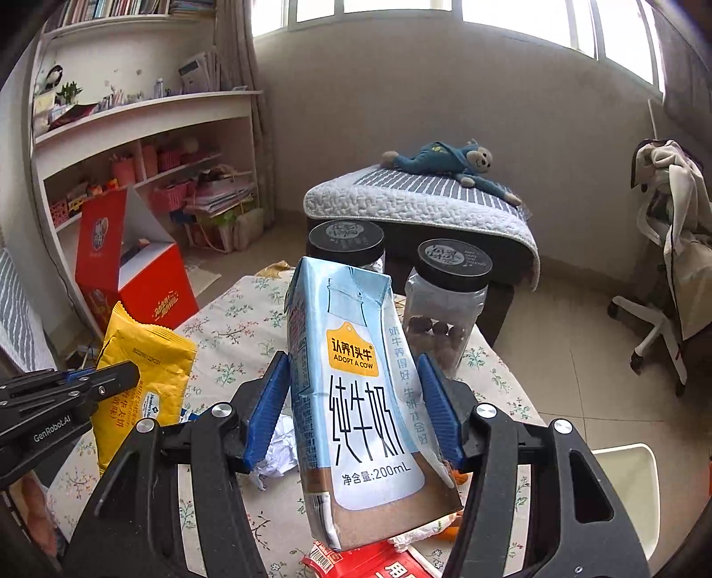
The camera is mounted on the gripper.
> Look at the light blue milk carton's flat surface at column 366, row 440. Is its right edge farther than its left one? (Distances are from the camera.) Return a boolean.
true
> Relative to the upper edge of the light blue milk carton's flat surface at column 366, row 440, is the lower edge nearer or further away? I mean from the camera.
nearer
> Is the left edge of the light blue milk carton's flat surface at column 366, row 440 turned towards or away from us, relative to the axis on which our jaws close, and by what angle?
25° towards
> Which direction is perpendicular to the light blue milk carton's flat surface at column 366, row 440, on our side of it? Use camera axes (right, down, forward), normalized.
x=0.42, y=-0.66, z=-0.62
